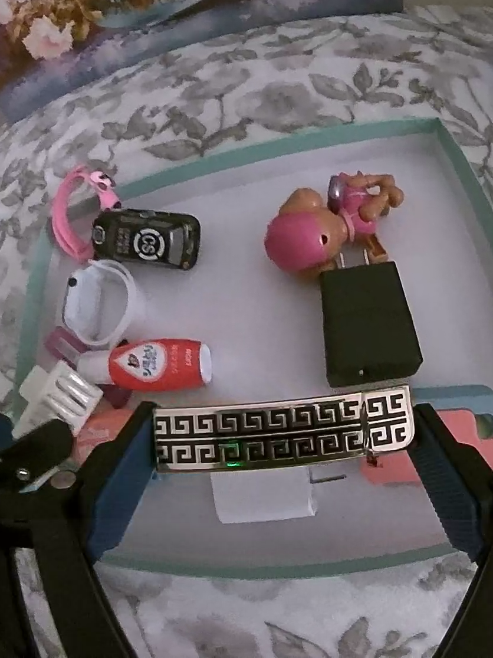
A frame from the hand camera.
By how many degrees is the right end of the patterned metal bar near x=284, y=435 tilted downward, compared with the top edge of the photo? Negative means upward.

-7

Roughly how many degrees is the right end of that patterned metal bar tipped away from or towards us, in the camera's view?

towards us by 1 degree

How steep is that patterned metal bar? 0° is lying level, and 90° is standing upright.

10 degrees

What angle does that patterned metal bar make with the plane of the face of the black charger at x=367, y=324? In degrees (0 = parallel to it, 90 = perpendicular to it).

9 degrees

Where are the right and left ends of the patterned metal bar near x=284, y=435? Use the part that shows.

x=413, y=413 and x=153, y=445

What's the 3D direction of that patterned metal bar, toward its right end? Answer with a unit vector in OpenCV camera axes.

[0.99, -0.12, -0.08]

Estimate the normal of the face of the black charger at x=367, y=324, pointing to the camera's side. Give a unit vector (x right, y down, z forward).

[-0.27, -0.36, -0.89]

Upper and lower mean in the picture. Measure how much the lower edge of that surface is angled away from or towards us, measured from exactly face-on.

towards us by 22 degrees

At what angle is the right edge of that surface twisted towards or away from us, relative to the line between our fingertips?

towards us by 11 degrees

